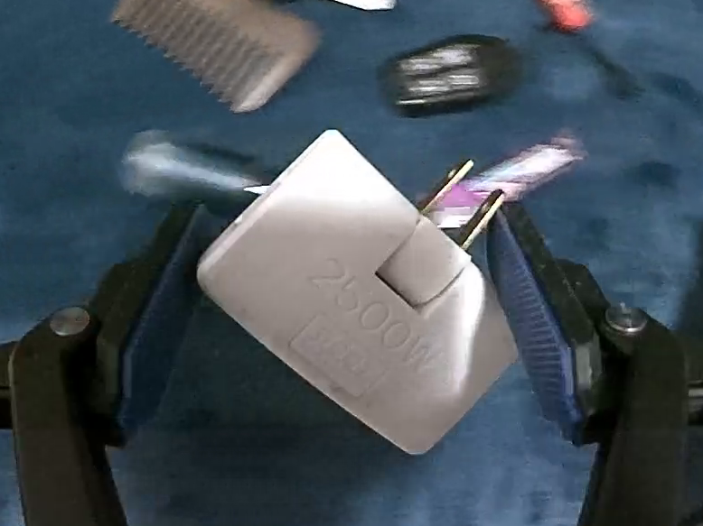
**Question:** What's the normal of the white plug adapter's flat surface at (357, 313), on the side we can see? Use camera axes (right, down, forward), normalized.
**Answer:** x=0.16, y=0.14, z=-0.98

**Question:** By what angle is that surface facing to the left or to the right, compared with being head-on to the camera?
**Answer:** To the right by 10°.

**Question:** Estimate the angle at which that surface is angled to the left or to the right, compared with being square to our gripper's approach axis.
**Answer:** To the right by 9°.

